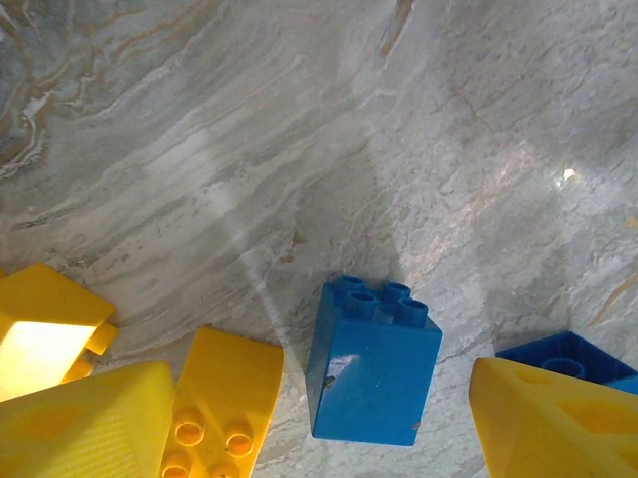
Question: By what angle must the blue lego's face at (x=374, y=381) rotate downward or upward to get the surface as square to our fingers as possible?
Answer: turn it downward by 14°

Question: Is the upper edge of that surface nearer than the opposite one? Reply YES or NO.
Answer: YES

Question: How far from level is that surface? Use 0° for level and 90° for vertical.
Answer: 1°

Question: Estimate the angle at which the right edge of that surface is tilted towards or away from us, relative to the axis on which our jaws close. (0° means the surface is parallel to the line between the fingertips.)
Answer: away from us by 6°

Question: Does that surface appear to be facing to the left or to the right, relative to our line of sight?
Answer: to the right

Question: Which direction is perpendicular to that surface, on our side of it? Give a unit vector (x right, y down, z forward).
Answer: x=0.11, y=0.22, z=-0.97

